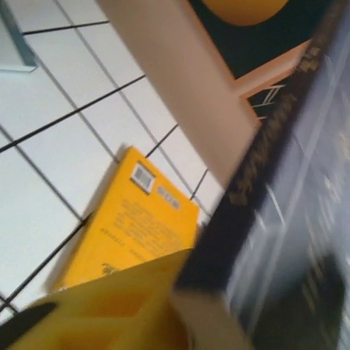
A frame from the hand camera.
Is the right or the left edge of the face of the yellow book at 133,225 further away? right
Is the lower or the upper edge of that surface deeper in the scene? upper
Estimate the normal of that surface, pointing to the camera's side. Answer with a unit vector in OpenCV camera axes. [0.74, -0.41, -0.54]
